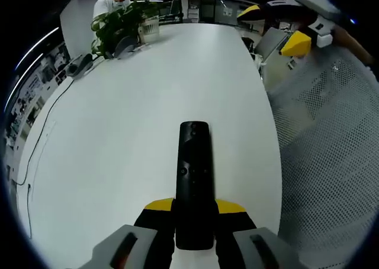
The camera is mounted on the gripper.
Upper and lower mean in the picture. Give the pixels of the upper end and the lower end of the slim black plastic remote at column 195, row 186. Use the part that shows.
column 196, row 121 and column 193, row 250
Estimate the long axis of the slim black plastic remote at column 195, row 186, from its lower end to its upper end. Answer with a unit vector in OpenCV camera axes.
[0.04, -0.83, 0.56]
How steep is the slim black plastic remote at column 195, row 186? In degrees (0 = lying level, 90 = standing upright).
1°
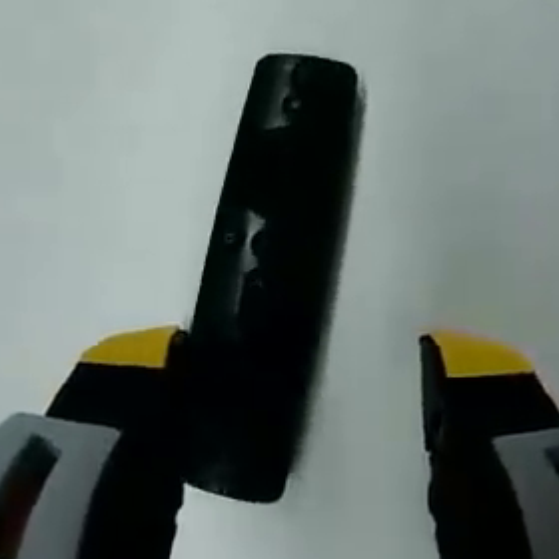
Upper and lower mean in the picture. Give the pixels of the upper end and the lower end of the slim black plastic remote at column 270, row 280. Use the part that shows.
column 312, row 57 and column 232, row 498
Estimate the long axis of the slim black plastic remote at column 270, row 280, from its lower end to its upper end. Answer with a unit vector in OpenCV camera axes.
[0.17, -0.98, 0.07]
